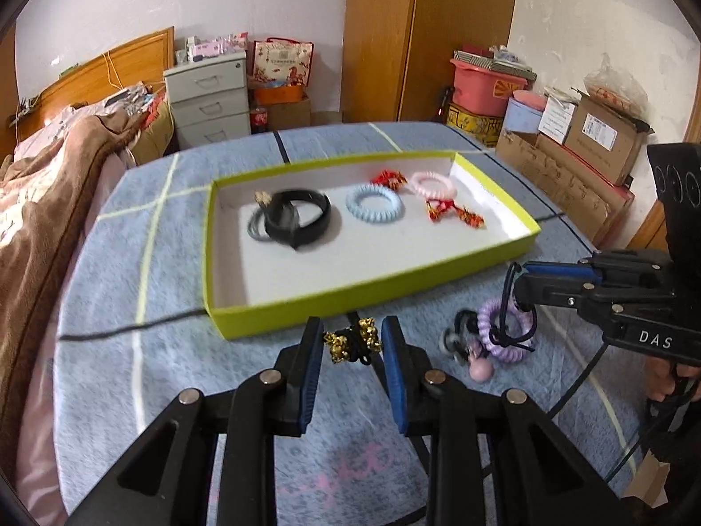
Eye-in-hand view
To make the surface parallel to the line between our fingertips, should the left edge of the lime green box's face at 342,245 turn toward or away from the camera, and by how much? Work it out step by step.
Normal (right, down, forward): (0.07, -0.65, -0.75)
Line between the fingertips: (1.00, 0.01, 0.01)
Result: turn it away from the camera by 3°
